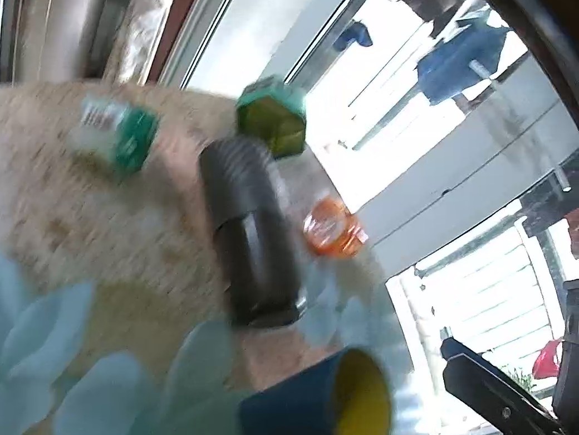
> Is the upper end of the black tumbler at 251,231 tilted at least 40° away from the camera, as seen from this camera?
No.
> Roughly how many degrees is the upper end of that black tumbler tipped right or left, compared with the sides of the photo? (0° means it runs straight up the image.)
Left by 11°.
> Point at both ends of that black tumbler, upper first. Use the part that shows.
229,137 and 266,328
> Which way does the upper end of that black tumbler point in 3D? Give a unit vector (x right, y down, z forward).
x=-0.19, y=-0.88, z=0.43
